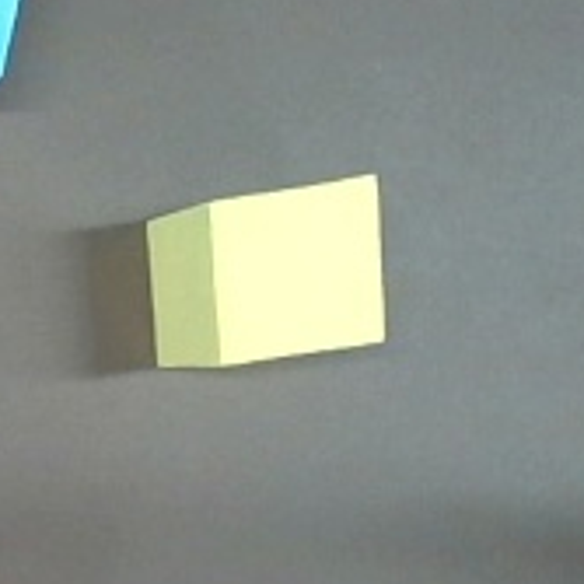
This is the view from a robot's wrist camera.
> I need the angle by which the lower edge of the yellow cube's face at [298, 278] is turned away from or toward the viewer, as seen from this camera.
toward by 3 deg
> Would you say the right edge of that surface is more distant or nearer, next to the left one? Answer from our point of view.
more distant
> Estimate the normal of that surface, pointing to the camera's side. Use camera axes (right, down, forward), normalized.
(0.42, -0.04, -0.91)
